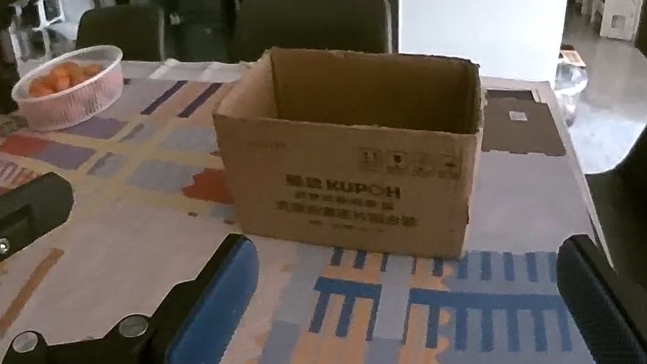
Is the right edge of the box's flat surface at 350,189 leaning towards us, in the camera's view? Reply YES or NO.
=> YES
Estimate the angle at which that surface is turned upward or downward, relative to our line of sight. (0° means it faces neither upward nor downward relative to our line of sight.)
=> Downward by 43 degrees
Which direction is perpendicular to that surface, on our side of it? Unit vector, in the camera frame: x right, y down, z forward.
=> x=-0.28, y=0.64, z=-0.71
